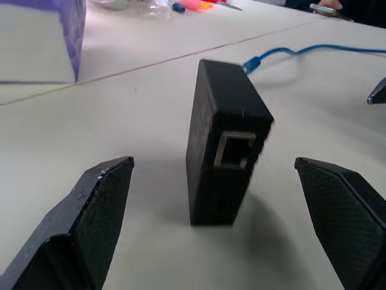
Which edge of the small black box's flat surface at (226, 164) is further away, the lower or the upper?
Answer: lower
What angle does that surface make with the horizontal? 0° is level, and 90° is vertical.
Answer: 85°
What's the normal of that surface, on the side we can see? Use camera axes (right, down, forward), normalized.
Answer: x=0.02, y=0.57, z=-0.82
